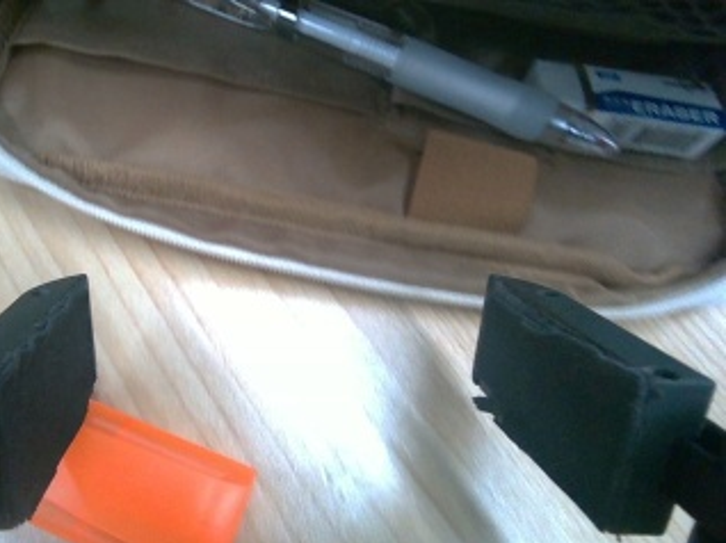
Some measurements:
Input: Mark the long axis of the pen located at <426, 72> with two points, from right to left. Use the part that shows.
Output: <618, 149> and <253, 3>
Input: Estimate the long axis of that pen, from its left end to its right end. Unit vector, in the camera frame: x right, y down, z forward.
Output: [0.87, 0.49, -0.10]
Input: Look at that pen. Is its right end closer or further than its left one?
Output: closer
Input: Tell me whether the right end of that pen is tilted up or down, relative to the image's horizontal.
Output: down
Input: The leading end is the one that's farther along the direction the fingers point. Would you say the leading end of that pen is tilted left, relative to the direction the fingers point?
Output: yes
